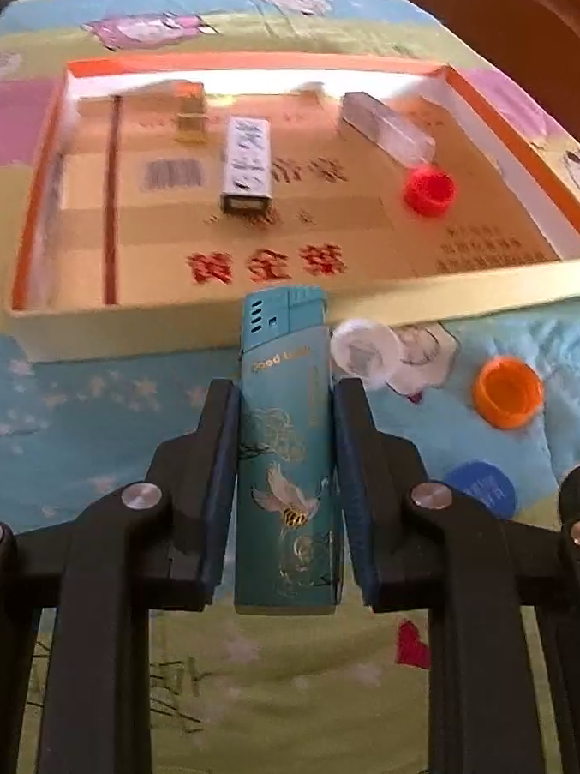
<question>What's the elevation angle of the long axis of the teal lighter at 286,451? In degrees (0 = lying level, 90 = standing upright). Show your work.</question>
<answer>Ends: lower 293,614; upper 280,286
Axis, upper to lower (right, down, forward): [0.04, 0.94, -0.33]
Up: [0.13, -0.50, -0.85]
Result: 11°.</answer>
